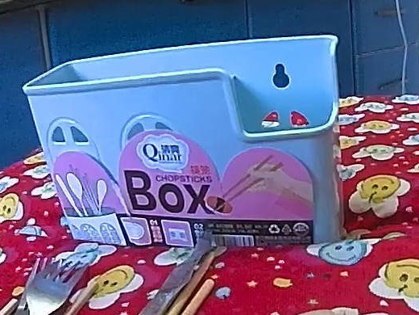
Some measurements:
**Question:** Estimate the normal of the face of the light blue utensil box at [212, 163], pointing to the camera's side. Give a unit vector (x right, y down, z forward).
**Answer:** [-0.26, 0.44, -0.86]

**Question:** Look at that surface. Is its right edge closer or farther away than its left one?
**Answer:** closer

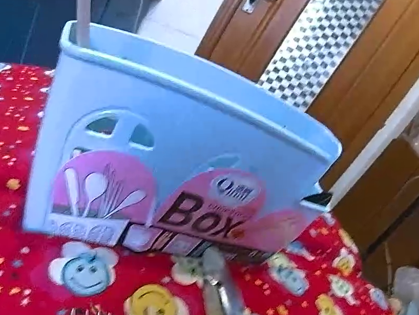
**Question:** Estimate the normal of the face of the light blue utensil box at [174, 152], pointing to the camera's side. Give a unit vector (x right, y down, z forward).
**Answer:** [0.23, 0.55, -0.80]

